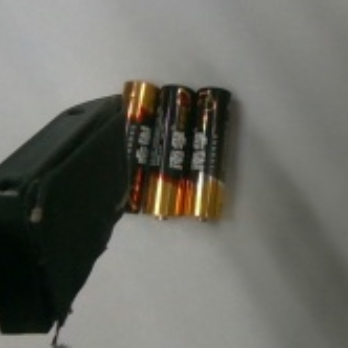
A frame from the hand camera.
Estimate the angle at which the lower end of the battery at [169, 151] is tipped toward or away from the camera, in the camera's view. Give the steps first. Ends: lower [159, 218]; upper [180, 85]
Axis, upper to lower (right, down, forward): [-0.14, 0.99, -0.08]
Result: Toward the camera by 7°
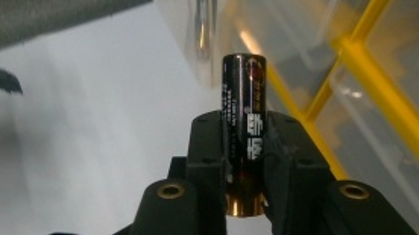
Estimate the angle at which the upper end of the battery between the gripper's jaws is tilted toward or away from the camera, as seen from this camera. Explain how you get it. Ends: upper [244, 53]; lower [245, 215]
Axis, lower to upper (right, down, forward): [-0.01, -1.00, -0.07]
Result: Toward the camera by 7°
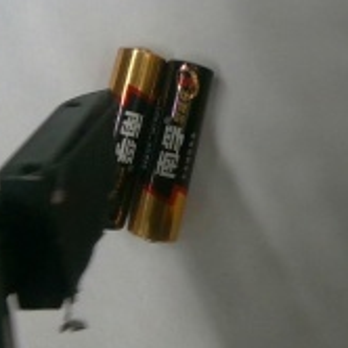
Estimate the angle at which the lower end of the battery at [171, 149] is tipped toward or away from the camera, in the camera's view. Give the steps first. Ends: lower [152, 240]; upper [190, 62]
Axis, upper to lower (right, down, forward): [-0.20, 0.98, 0.09]
Result: Away from the camera by 2°
